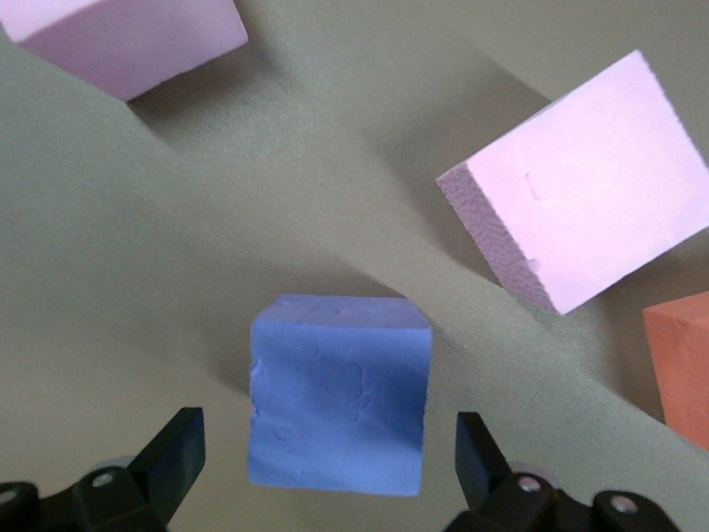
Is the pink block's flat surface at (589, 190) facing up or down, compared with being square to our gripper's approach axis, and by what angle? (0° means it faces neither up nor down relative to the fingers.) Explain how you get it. Normal (right, down, forward): [-0.02, 0.08, -1.00]
Fingers: [0.01, -0.08, 1.00]
Result: 0°
